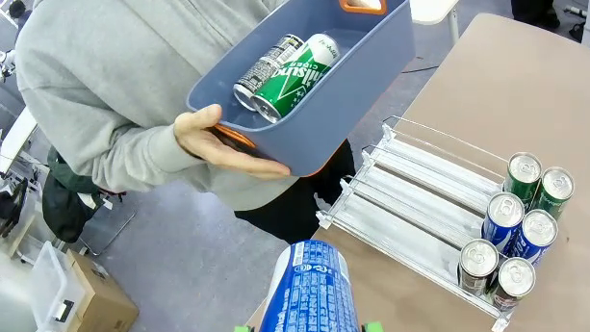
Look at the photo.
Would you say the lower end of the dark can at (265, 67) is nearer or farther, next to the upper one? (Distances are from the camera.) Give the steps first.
Ends: lower (235, 99); upper (297, 36)
Axis, upper to lower (right, down, forward): [-0.62, 0.76, -0.20]
Result: Nearer
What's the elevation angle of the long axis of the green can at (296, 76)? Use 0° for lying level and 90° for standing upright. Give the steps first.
Ends: upper (334, 40); lower (260, 114)
Axis, lower to upper (right, down, forward): [0.63, -0.74, 0.21]
Up: [-0.37, -0.54, -0.75]
Result: 0 degrees
